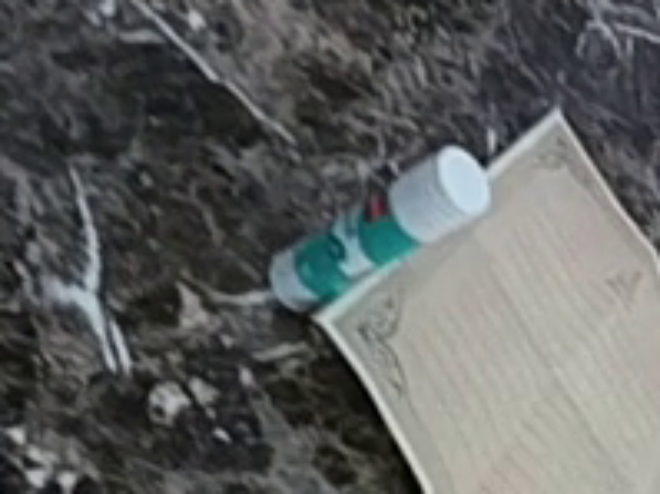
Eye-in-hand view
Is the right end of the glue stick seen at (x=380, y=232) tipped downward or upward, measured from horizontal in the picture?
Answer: Upward.
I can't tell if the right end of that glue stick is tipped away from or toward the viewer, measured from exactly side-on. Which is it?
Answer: Toward the viewer.
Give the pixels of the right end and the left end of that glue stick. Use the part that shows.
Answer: (x=484, y=170) and (x=274, y=293)
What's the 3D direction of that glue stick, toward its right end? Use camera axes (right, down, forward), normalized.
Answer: x=0.65, y=-0.38, z=-0.66
